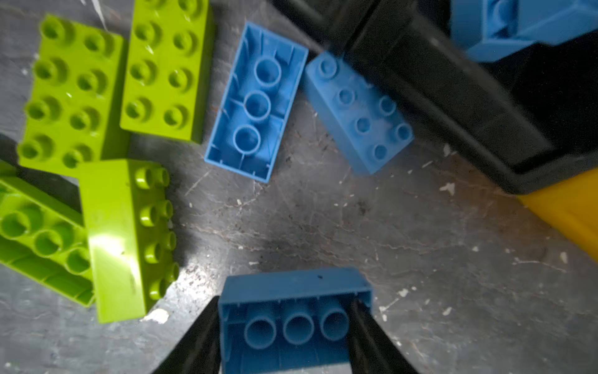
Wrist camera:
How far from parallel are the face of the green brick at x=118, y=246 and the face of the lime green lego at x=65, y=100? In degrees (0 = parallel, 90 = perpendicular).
0 degrees
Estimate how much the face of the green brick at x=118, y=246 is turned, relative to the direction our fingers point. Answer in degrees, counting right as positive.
8
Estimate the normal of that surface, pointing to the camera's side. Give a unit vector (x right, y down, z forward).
x=0.20, y=0.06, z=-0.98
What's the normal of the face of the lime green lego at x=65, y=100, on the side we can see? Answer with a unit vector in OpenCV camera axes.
x=0.20, y=0.06, z=-0.98
